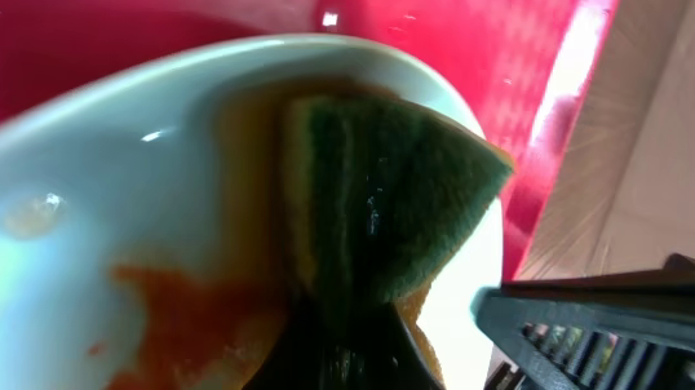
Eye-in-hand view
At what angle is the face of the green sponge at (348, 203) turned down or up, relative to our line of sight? down by 3 degrees
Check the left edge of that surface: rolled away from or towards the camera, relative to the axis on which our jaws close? towards
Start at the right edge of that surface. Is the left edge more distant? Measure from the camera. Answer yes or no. no
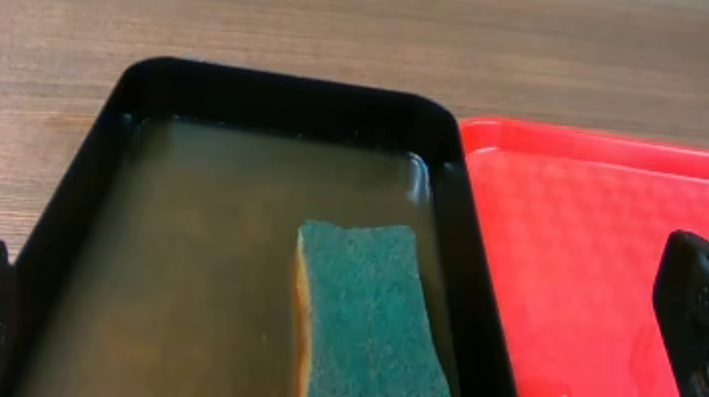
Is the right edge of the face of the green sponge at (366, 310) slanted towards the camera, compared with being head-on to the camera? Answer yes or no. no
